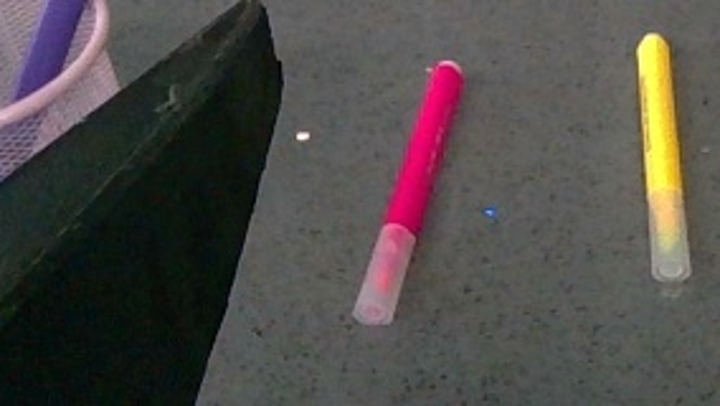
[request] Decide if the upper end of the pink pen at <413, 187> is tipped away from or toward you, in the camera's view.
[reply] Away.
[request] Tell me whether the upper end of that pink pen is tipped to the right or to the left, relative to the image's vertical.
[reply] Right.
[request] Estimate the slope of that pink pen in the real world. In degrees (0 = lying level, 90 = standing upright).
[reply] 1°.
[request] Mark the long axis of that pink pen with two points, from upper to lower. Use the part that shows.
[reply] <453, 62> and <369, 325>
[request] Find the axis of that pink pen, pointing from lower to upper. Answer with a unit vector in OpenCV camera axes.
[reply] [0.27, -0.77, 0.58]
